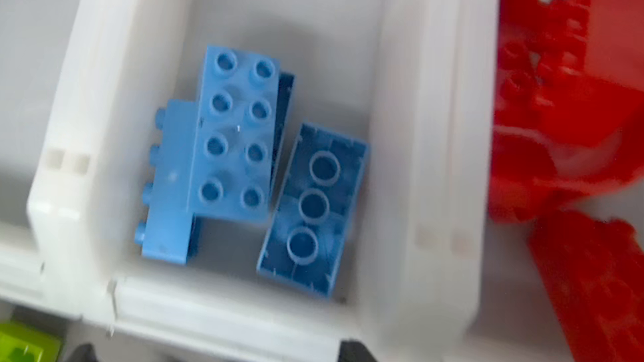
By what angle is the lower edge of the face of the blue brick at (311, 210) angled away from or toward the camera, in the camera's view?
toward by 4°

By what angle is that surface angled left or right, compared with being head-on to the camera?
right by 2°

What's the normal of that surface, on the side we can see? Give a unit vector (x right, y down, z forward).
x=0.06, y=-0.12, z=-0.99

